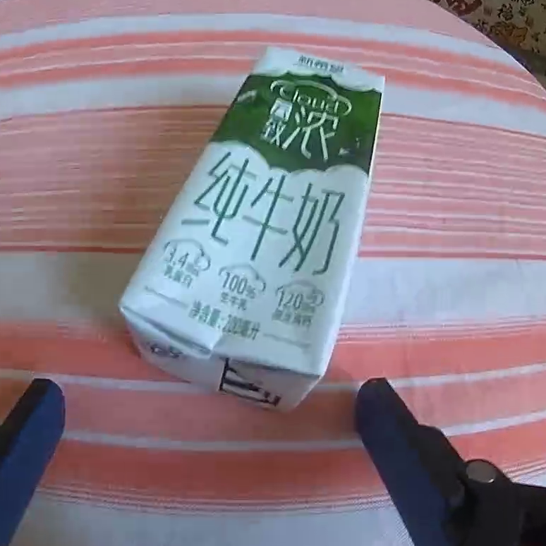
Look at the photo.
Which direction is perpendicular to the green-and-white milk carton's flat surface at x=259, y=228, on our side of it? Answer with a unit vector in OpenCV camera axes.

(0.10, -0.47, -0.87)

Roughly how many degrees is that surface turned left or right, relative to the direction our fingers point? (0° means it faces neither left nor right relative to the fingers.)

2° left.

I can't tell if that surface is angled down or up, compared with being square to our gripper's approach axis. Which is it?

Up.

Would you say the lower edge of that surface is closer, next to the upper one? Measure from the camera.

Yes.

